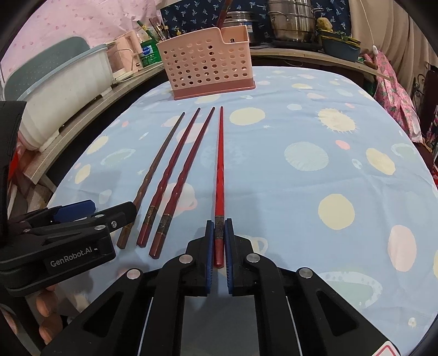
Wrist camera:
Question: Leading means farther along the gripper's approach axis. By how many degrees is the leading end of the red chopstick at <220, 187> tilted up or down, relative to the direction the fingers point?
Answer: 34 deg up

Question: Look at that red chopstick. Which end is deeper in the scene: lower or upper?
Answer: upper

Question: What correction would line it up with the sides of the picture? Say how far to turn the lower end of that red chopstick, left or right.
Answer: turn it 1 deg right

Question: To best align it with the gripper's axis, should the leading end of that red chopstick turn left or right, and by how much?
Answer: turn it 1 deg left

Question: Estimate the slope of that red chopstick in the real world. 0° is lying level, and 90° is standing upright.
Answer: 1 deg

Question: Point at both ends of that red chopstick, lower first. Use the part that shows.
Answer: <218, 268> and <221, 106>

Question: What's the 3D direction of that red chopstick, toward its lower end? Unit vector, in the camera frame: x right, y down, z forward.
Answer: (-0.02, 0.73, -0.68)

